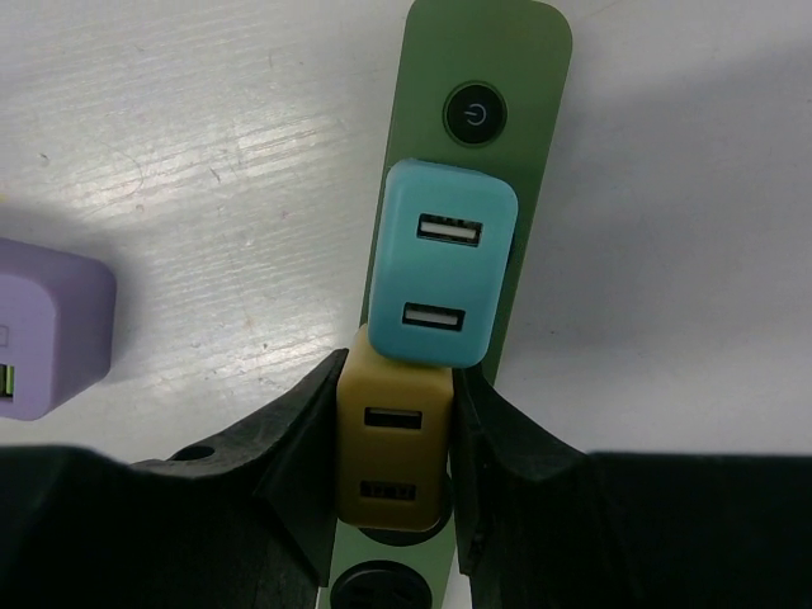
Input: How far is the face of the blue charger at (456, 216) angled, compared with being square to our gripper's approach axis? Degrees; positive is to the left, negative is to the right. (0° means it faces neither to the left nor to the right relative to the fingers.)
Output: 3
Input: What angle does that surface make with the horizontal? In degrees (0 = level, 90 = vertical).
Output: 6 degrees
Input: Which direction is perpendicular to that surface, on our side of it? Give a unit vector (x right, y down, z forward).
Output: (-0.08, 0.29, -0.95)
